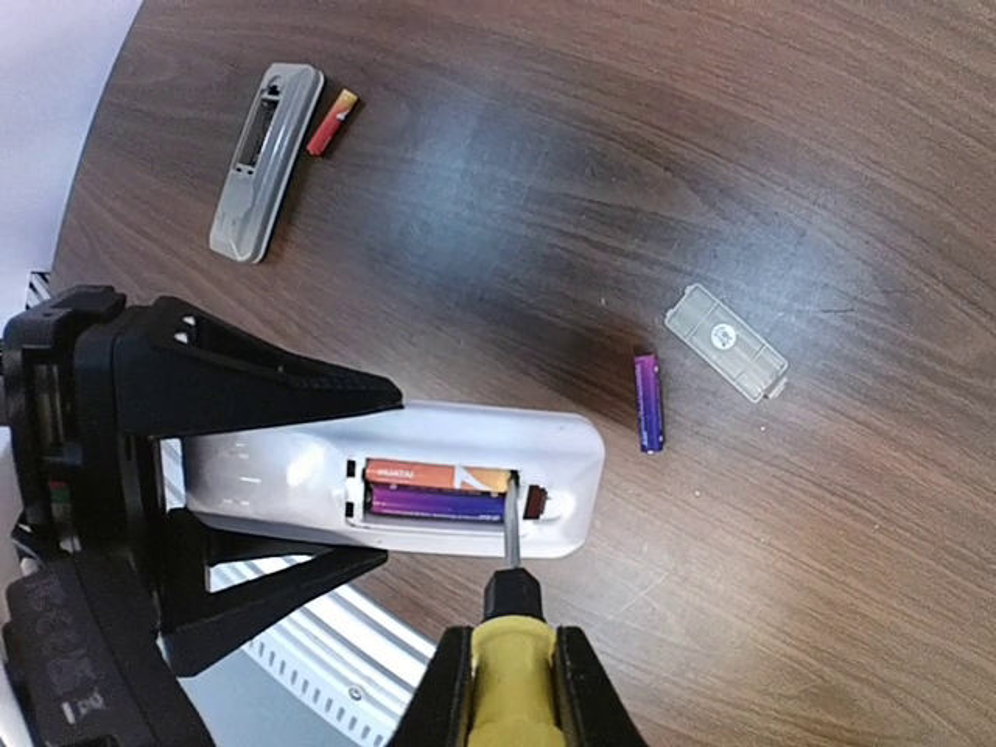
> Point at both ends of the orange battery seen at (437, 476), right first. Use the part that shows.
(509, 482) and (366, 470)
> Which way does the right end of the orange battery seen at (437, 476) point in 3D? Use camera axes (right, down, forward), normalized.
x=0.97, y=0.11, z=0.21
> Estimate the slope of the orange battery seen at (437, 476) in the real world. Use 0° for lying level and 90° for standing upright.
33 deg
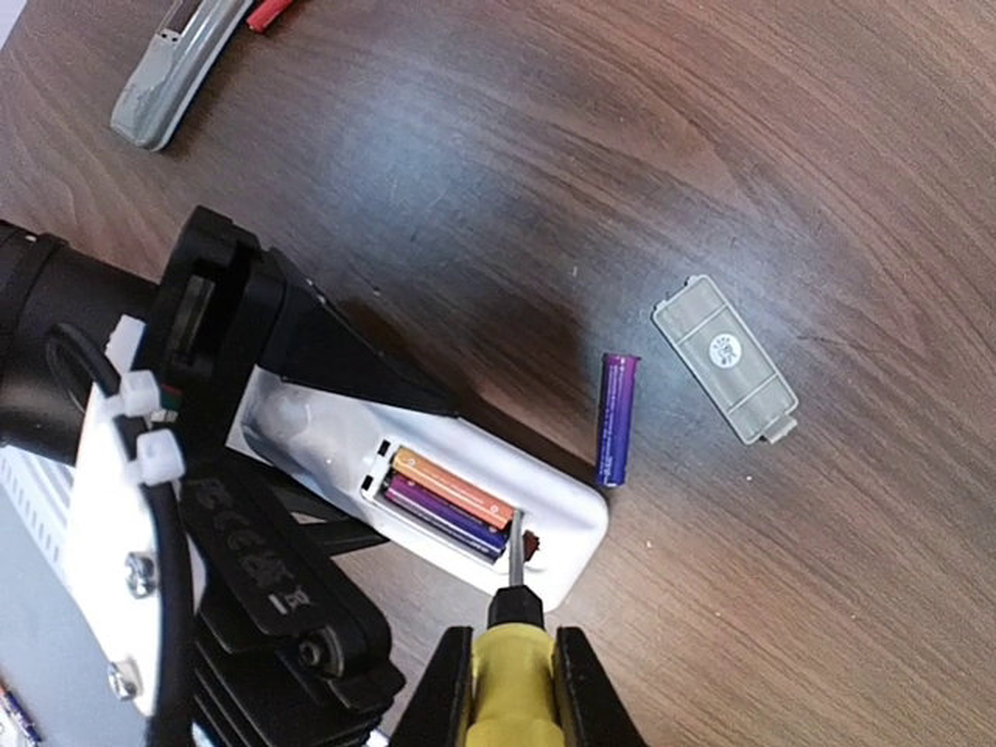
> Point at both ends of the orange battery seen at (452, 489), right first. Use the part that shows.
(509, 521) and (395, 455)
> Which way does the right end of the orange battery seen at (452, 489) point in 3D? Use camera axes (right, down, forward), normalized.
x=0.87, y=0.50, z=-0.03
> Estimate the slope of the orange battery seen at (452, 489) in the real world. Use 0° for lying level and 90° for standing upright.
8 deg
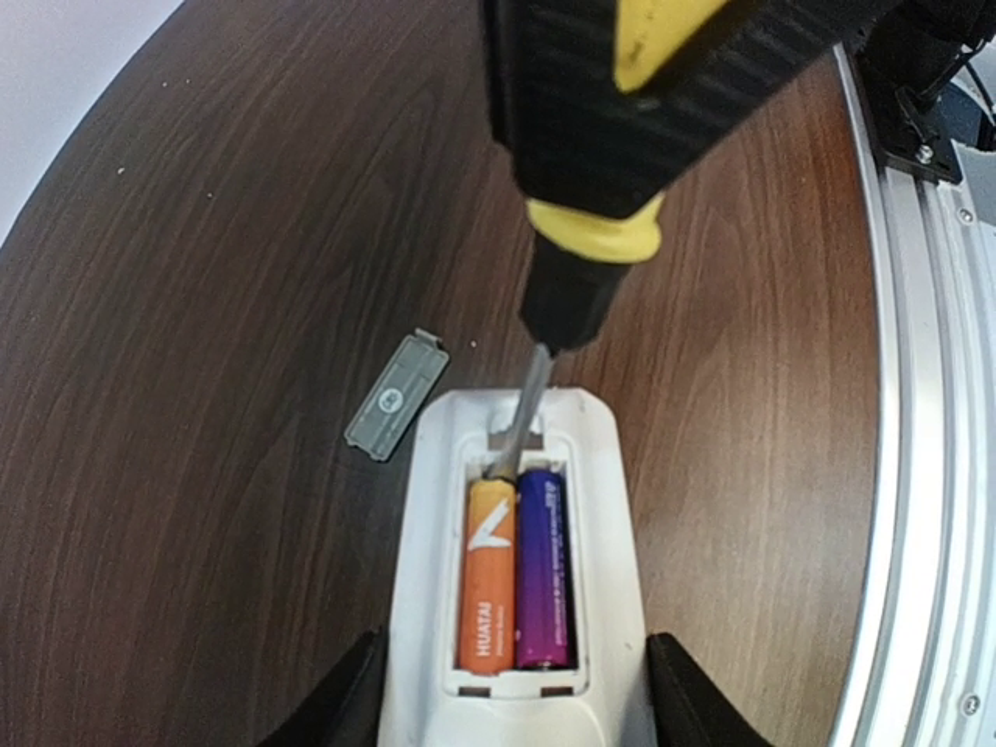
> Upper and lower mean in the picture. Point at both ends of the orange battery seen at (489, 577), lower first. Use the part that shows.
(485, 674) and (492, 480)
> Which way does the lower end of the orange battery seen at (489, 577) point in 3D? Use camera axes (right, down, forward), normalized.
x=-0.03, y=0.67, z=-0.74
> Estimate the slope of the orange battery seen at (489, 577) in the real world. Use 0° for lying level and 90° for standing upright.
27 deg
